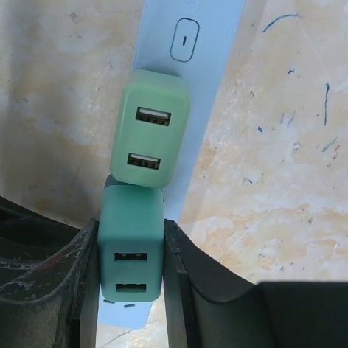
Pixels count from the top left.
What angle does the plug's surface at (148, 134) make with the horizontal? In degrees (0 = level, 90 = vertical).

5 degrees.

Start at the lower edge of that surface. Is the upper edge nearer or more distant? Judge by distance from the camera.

Nearer.

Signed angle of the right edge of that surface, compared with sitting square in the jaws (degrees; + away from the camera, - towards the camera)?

0

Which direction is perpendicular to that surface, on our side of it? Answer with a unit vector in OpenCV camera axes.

x=0.10, y=0.36, z=-0.93

